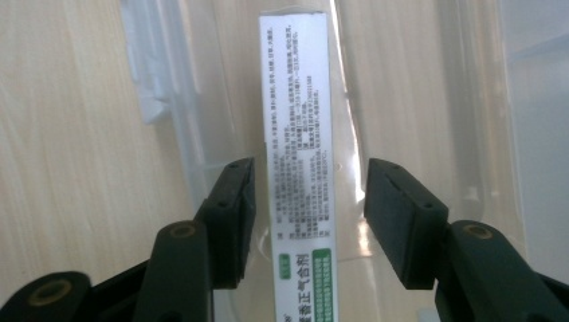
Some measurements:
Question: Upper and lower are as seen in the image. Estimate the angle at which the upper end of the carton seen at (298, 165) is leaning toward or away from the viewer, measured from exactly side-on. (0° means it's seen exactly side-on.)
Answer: toward by 9°

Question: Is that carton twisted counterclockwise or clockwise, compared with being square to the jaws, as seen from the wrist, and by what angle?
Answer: CCW by 2°

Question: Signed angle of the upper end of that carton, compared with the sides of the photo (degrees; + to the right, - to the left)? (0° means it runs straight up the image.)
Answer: -1

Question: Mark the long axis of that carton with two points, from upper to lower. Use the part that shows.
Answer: (294, 10) and (302, 321)

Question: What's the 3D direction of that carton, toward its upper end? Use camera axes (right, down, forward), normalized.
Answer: [-0.03, -0.99, -0.10]

